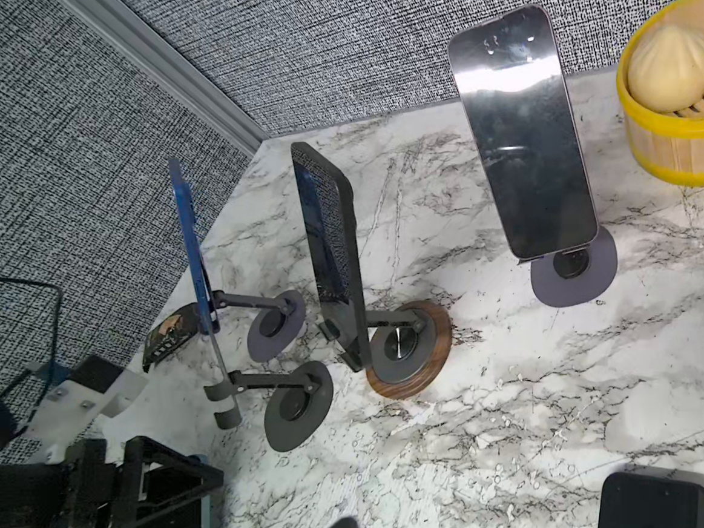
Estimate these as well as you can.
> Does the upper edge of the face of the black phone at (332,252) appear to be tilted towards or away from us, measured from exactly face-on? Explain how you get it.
Normal (right, down, forward): x=-0.91, y=0.26, z=-0.32
Result: Towards
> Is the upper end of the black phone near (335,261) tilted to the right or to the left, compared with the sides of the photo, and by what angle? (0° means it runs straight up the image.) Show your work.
Ends: upper (315,142); lower (353,371)
Result: 9 degrees left
